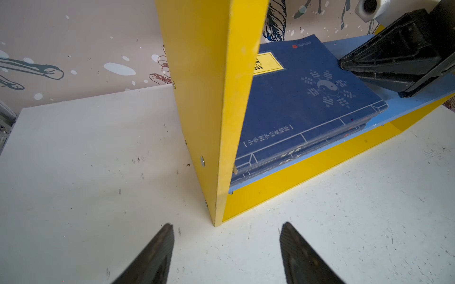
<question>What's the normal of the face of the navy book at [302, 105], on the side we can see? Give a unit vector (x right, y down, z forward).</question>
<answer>(0.09, -0.48, -0.87)</answer>
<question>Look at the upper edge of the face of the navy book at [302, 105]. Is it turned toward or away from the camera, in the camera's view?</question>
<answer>Away.</answer>
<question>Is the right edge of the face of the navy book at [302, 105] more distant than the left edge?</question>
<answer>Yes.</answer>
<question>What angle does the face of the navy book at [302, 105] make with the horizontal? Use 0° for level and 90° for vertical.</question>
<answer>8°.</answer>
